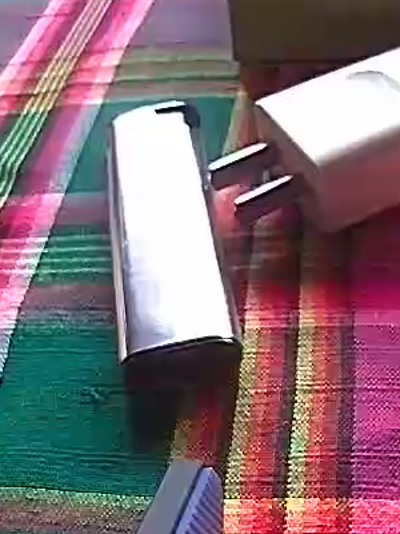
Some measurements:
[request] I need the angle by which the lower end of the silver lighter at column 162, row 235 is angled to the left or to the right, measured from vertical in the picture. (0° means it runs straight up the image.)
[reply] to the right by 7 degrees
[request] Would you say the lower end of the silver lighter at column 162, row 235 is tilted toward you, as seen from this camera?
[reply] yep
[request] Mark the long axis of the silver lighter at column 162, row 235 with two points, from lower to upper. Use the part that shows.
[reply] column 180, row 366 and column 148, row 104
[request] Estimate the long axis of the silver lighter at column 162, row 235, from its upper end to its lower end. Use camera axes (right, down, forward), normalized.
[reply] (0.12, 0.69, -0.72)
